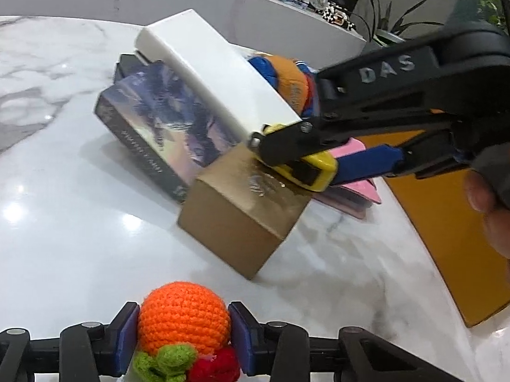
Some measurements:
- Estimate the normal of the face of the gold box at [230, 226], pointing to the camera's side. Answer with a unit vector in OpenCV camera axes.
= x=-0.39, y=0.44, z=-0.81
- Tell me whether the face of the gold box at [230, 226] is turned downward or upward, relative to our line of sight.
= Downward.
